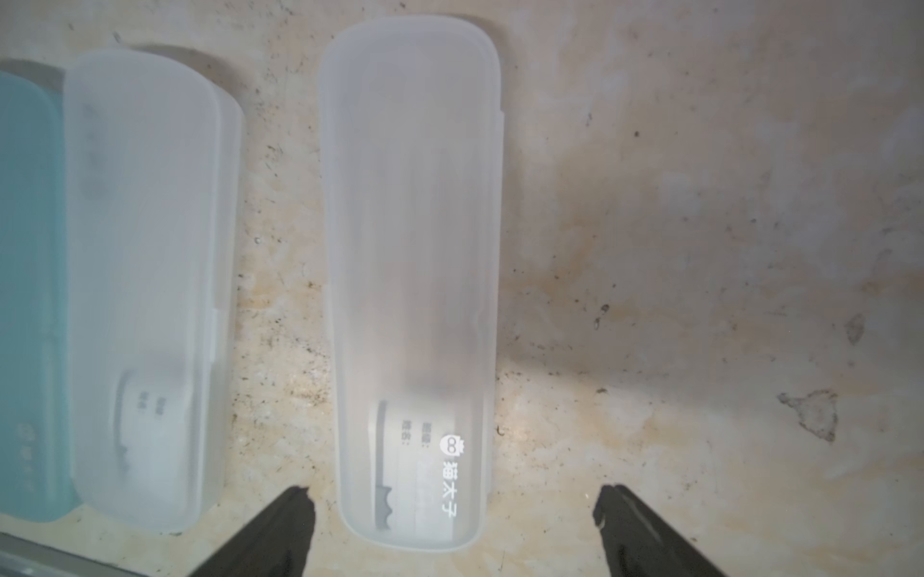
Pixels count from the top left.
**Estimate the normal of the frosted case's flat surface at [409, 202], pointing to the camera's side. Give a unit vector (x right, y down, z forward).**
x=-0.08, y=0.10, z=-0.99

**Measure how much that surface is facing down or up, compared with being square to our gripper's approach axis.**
18 deg up

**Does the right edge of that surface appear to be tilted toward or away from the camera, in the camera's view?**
toward the camera

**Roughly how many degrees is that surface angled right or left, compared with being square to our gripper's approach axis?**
6 deg left

